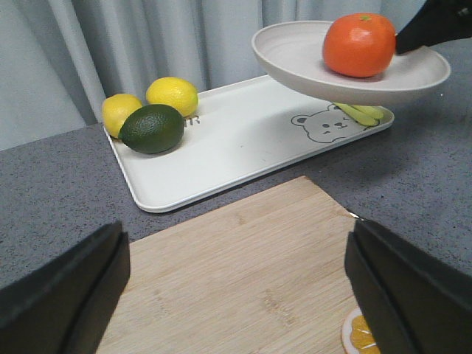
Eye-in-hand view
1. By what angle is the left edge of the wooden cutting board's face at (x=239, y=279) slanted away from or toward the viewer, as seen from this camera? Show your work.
Normal (right, down, forward): x=-0.08, y=-0.81, z=-0.59
Result: away by 5 degrees
